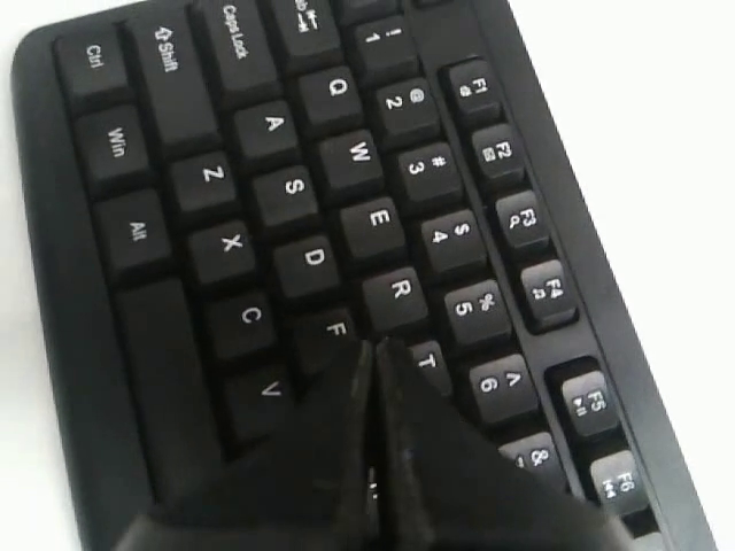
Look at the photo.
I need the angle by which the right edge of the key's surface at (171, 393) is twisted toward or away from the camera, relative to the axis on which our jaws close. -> 2 deg toward the camera
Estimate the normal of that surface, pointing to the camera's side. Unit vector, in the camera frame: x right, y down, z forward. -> [-0.02, -0.14, -0.99]
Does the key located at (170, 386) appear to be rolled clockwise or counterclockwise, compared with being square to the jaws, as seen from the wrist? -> counterclockwise
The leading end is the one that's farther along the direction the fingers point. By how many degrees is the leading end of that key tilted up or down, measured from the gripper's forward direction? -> 59 deg up
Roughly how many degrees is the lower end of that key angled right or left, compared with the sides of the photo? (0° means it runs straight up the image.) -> 11 deg right
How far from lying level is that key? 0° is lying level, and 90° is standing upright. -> 0 deg
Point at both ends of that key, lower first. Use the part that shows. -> (190, 495) and (150, 284)
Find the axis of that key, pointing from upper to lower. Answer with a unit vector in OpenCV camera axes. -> [0.26, 0.96, -0.14]
